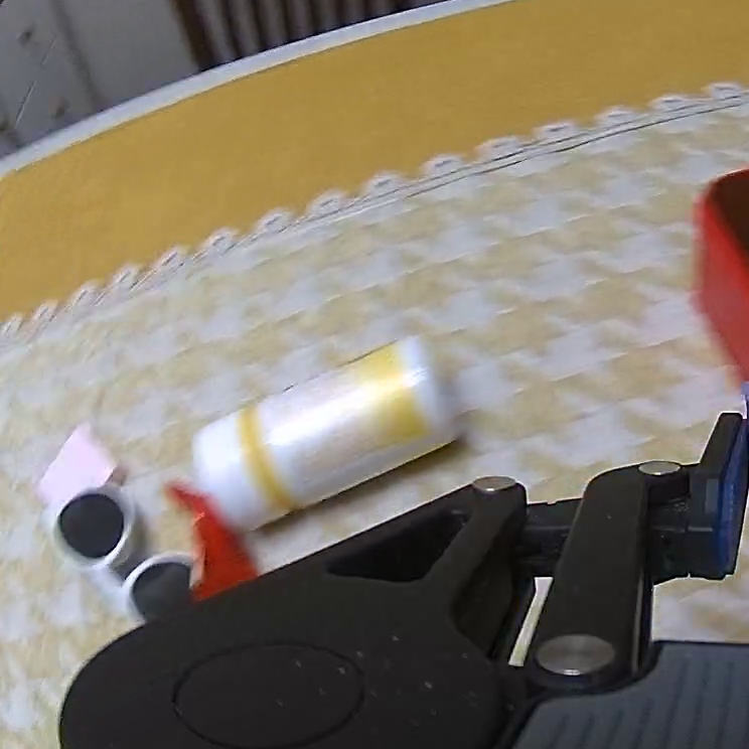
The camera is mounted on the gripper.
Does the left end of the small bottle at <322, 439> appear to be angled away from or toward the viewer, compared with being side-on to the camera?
Away.
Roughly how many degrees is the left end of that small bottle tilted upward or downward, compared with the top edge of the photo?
25° down.
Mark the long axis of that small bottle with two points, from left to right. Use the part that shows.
<203, 496> and <444, 382>
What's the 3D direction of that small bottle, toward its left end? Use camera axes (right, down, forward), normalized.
x=-0.91, y=0.41, z=0.11
